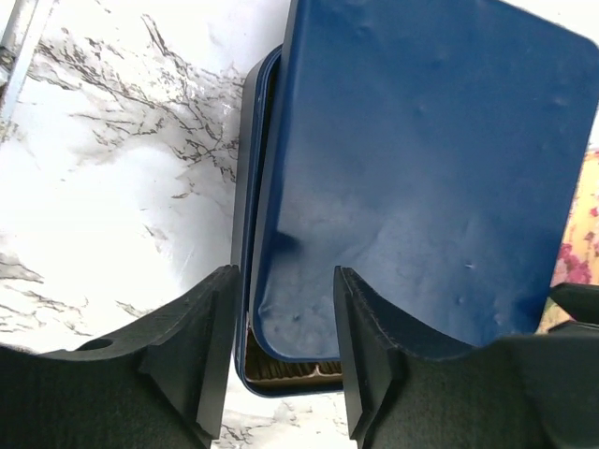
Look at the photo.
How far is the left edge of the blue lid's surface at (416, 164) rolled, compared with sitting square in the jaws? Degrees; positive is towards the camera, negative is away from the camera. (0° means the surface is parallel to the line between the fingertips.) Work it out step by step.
Normal (right, down, forward): (0.28, 0.22, -0.93)
Line between the fingertips: (1.00, 0.00, -0.01)
Result: 17
